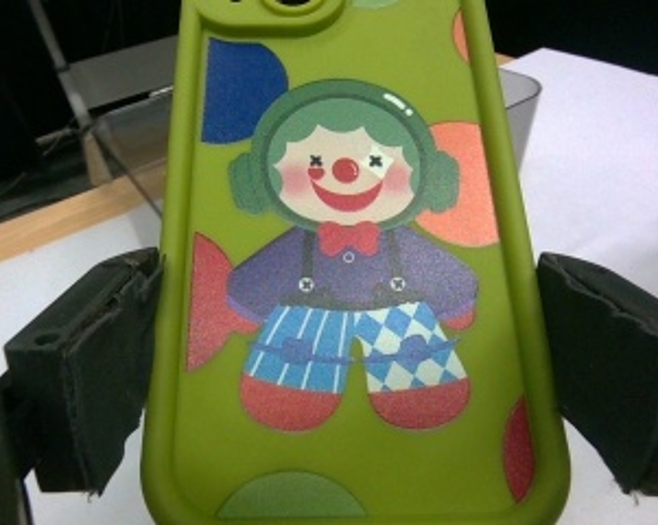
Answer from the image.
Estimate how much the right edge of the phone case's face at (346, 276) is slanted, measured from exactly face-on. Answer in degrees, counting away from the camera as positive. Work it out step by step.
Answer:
Normal (right, down, forward): [0.05, -0.28, -0.96]
Result: 5
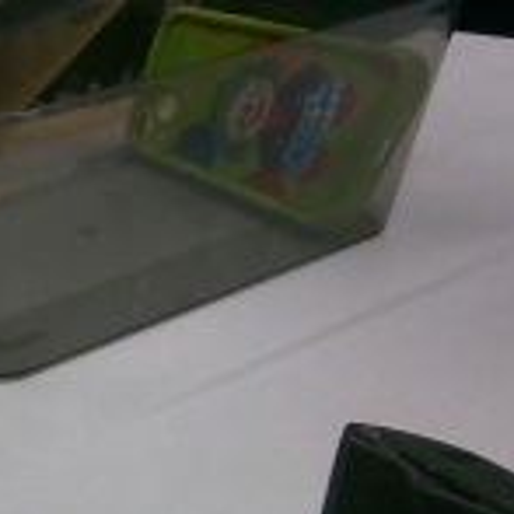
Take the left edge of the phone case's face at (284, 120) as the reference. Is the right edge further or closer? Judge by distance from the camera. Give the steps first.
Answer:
Normal (right, down, forward): [0.74, 0.37, -0.56]
Result: Further.
